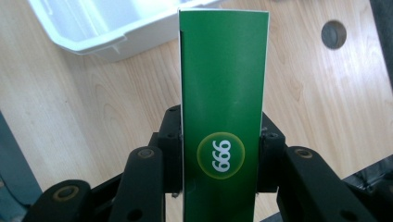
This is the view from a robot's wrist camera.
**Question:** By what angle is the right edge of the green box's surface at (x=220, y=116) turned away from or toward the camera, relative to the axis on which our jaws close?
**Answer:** 0 degrees

